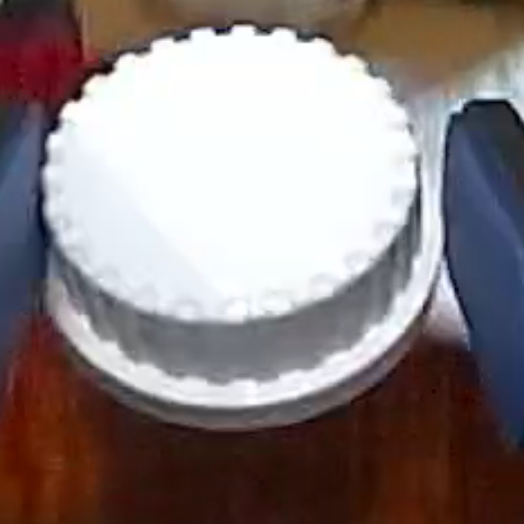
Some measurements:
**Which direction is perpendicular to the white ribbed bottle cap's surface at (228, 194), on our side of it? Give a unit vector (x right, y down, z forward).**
[-0.06, -0.61, -0.79]

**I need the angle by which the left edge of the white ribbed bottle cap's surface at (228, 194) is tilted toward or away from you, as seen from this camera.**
5° away from me

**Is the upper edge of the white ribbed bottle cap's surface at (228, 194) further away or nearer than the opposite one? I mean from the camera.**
further away

